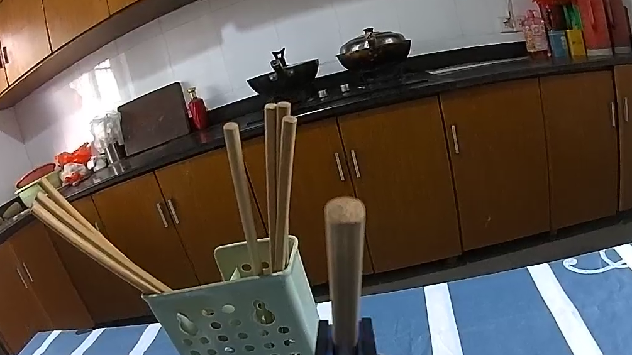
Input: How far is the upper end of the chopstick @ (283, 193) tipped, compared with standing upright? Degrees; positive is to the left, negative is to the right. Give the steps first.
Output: Ends: upper (289, 115); lower (280, 271)
Axis, lower to upper (right, down, forward): x=0.10, y=-0.80, z=-0.60
Up: x=-0.25, y=-0.93, z=-0.26
Result: -17
